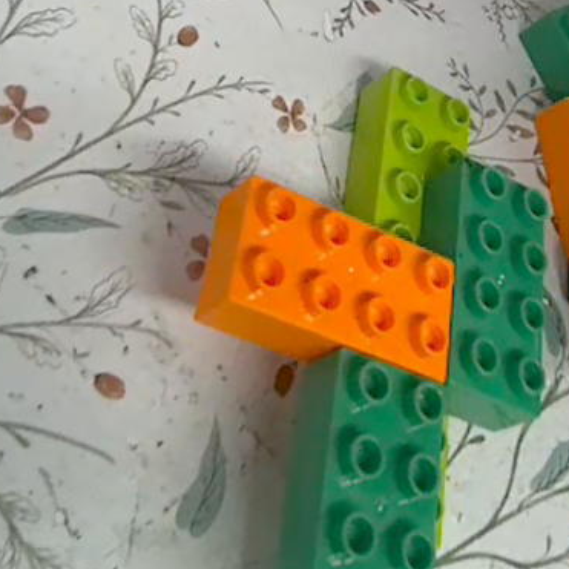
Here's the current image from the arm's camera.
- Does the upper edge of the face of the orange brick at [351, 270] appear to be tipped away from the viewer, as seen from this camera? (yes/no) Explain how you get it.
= Normal (right, down, forward): [0.47, -0.21, -0.86]
Result: Yes
